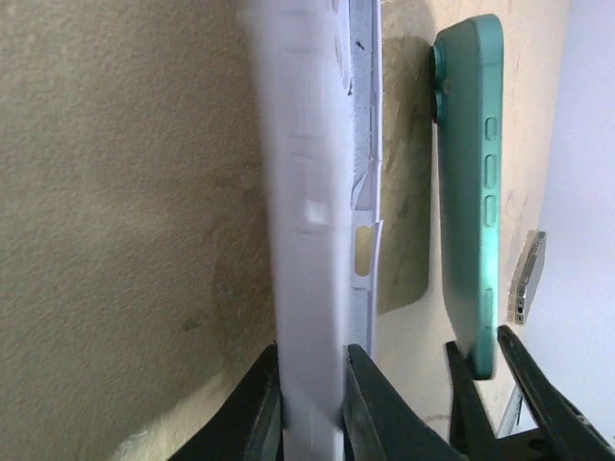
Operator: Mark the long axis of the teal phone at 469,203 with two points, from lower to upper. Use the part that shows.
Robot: 475,378 and 460,20
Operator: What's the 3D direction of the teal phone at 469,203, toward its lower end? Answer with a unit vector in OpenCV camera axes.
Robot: [0.11, 0.98, 0.16]
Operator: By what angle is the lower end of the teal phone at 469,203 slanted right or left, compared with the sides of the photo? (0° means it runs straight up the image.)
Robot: 2° right.
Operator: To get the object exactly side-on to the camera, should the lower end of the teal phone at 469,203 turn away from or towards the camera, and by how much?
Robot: Turn it 8° towards the camera.
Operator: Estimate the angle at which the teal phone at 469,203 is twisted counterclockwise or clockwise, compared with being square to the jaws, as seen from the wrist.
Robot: 5° counterclockwise.
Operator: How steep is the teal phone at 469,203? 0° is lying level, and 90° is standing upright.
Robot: 7°.
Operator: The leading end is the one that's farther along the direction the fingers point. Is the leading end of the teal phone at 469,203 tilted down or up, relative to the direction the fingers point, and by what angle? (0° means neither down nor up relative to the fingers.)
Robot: 74° up.
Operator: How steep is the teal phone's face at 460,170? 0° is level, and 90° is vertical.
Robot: 40°.
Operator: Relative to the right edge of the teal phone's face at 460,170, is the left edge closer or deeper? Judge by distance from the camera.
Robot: Deeper.
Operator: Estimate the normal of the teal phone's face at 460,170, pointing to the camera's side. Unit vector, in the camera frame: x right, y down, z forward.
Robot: [-1.00, 0.10, 0.01]
